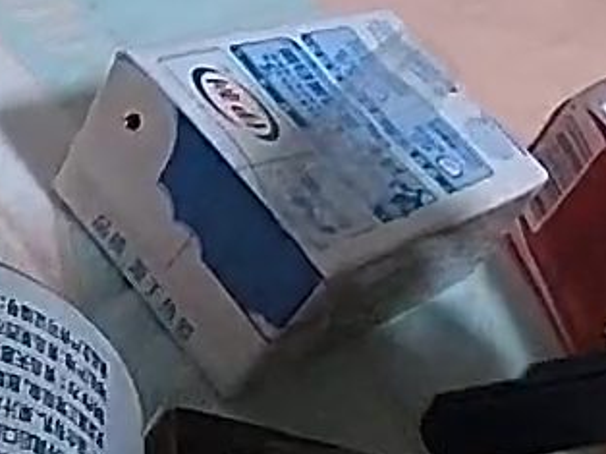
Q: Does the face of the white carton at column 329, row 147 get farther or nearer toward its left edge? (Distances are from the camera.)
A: nearer
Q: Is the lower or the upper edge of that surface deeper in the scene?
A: the upper edge
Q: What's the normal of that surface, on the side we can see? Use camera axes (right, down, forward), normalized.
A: x=0.51, y=-0.66, z=-0.55
